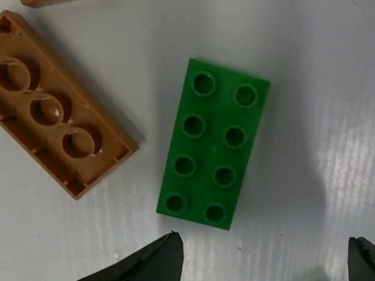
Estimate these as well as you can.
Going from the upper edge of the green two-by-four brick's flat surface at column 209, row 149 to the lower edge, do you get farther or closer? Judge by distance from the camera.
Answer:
Farther
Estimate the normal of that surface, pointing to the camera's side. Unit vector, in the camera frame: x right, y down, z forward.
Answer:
x=-0.09, y=0.12, z=-0.99
